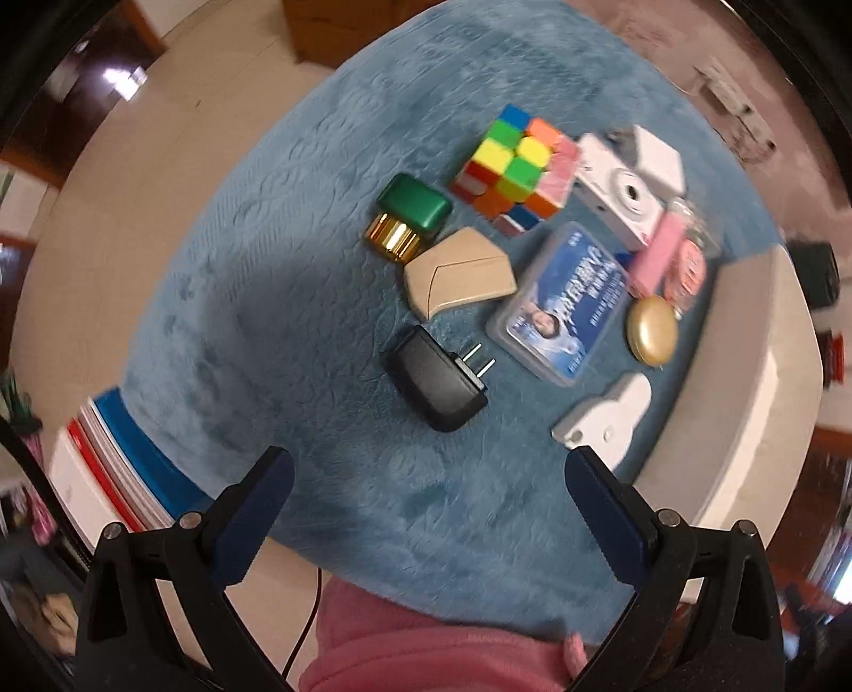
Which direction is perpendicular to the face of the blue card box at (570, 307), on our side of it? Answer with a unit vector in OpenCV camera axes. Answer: (0.07, 0.02, -1.00)
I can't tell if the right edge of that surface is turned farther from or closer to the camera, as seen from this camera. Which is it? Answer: Farther from the camera
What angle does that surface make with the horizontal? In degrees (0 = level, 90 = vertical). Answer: 3°
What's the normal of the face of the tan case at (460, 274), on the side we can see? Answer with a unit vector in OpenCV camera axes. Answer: (0.11, -0.01, -0.99)
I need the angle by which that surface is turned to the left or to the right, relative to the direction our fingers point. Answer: 6° to the right
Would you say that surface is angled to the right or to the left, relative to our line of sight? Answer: To the right
